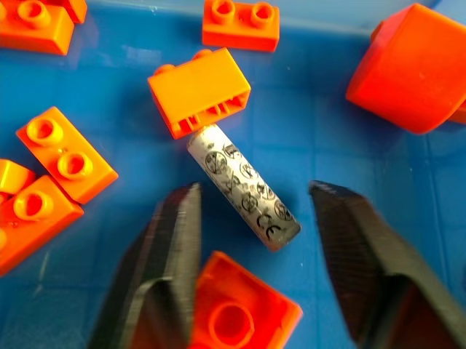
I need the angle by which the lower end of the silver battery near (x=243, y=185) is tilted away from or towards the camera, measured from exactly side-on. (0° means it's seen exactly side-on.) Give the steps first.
Ends: lower (x=287, y=242); upper (x=200, y=130)
Axis, upper to lower (right, down, forward): x=0.61, y=0.78, z=-0.11
Result: Towards by 4°
